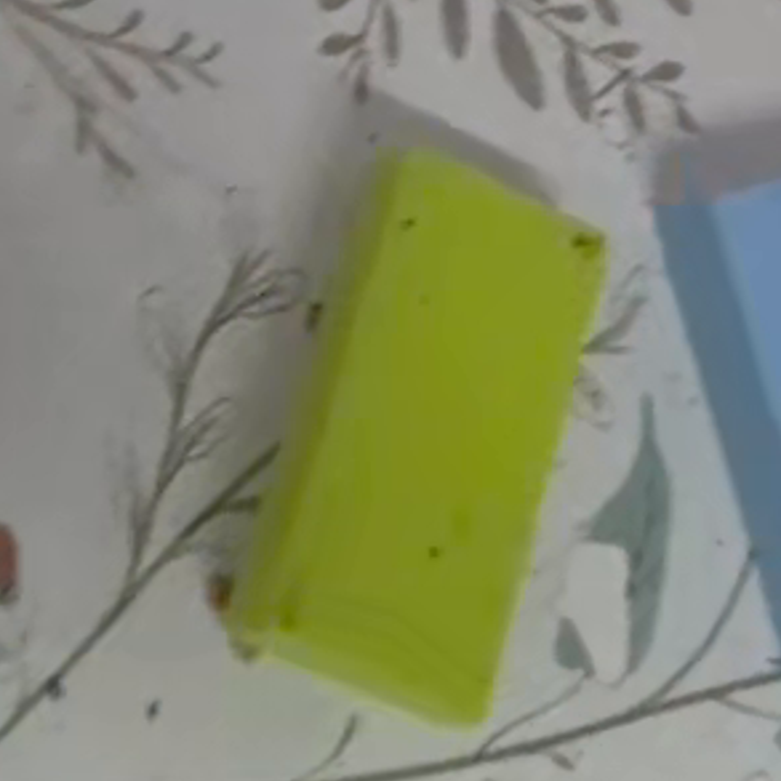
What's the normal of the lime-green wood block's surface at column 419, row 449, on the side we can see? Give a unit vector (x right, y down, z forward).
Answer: x=0.37, y=-0.13, z=-0.92
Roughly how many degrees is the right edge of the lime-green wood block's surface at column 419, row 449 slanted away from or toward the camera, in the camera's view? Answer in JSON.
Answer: {"direction": "away", "degrees": 23}
